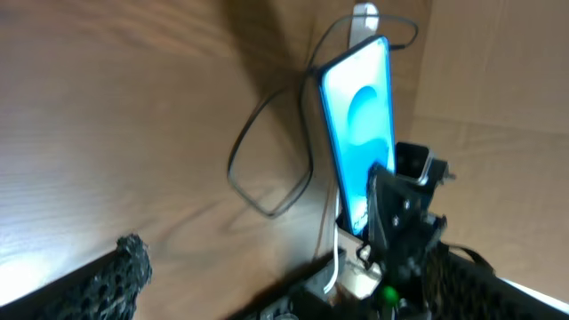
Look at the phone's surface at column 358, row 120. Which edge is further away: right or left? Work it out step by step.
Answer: Normal (right, down, forward): [0.58, 0.32, -0.75]
Result: right
